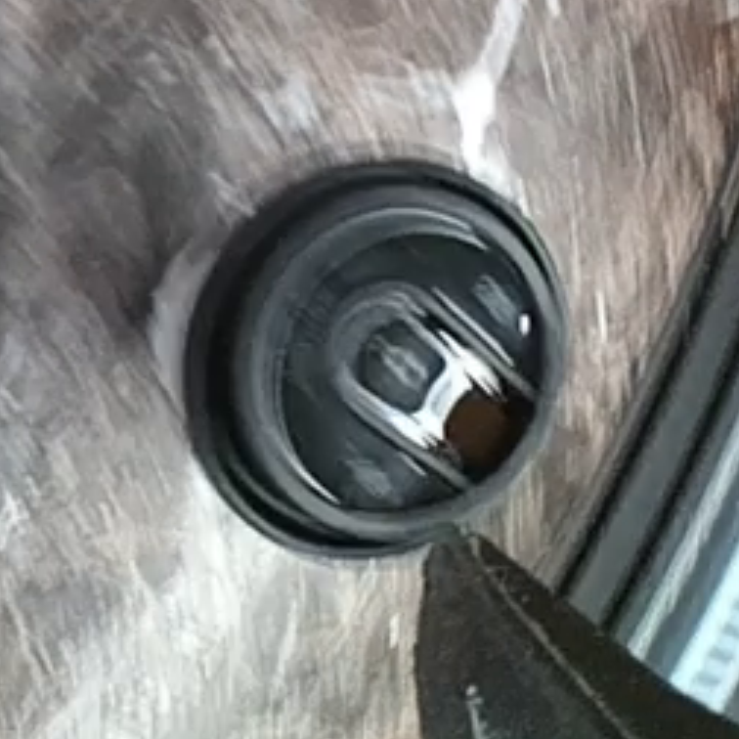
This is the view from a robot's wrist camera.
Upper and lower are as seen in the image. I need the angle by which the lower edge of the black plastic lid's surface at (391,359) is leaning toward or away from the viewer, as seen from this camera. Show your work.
Normal (right, down, forward): [0.35, 0.08, -0.93]
Result: Away from the viewer by 4°
